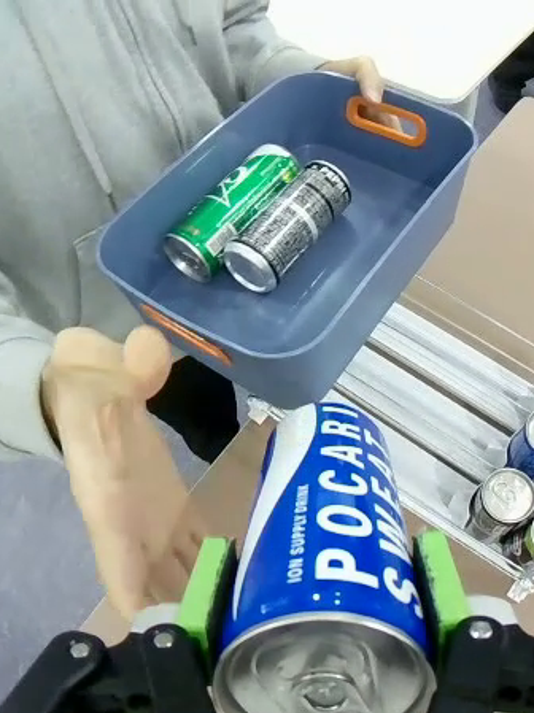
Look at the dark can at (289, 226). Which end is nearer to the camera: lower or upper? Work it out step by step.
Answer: Ends: lower (238, 281); upper (341, 172)
Axis, upper to lower (right, down, forward): x=-0.60, y=0.73, z=-0.32
Result: Lower
